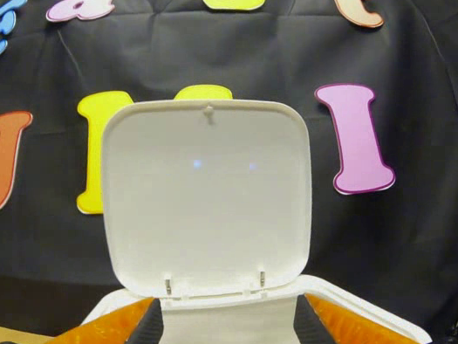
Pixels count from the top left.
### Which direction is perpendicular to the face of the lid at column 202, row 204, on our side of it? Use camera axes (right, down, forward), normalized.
(0.21, -0.02, -0.98)

